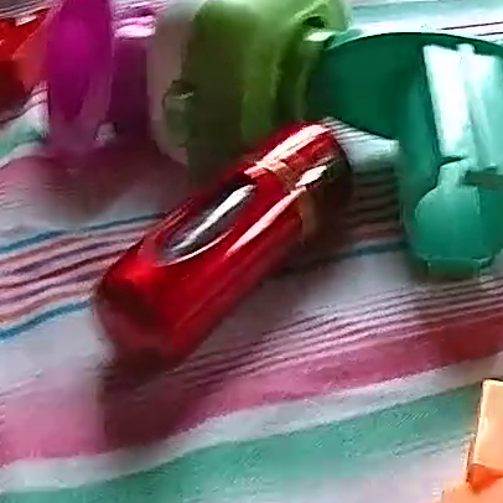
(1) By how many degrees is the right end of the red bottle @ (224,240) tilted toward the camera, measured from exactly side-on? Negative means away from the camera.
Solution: -31
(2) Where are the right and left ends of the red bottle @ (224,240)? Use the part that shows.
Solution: (340,144) and (113,342)
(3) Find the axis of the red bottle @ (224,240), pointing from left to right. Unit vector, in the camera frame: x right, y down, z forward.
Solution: (0.65, -0.57, 0.51)
